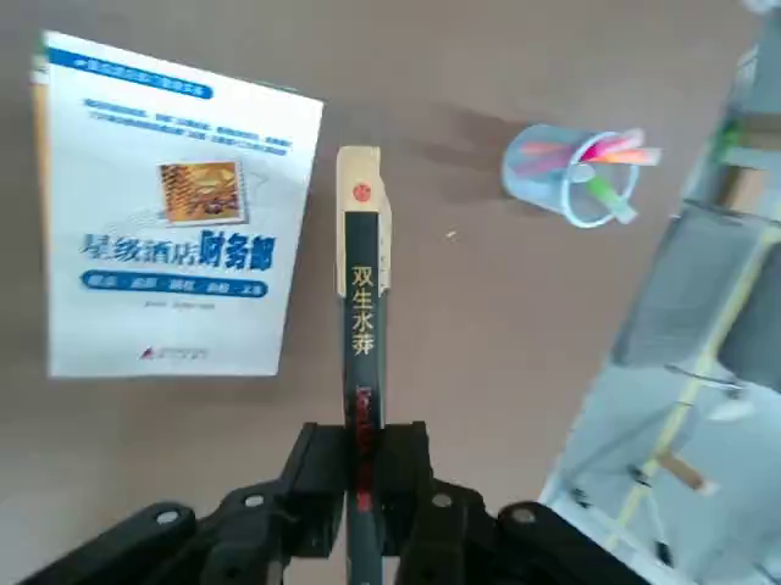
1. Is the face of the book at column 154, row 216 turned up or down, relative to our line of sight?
down
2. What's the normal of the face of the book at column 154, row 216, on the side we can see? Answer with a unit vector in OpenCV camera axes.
(0.40, 0.42, -0.81)
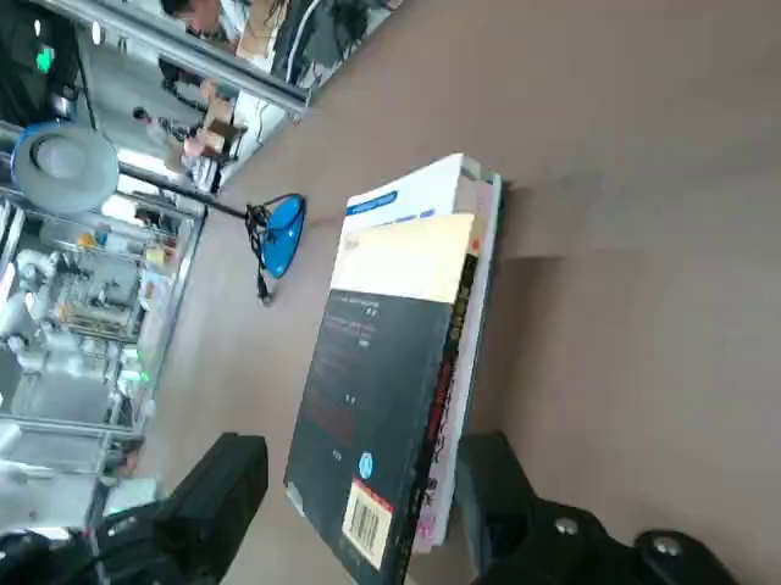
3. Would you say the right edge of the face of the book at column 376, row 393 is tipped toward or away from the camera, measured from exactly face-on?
toward
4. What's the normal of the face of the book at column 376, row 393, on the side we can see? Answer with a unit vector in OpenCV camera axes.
(-0.83, -0.24, -0.50)
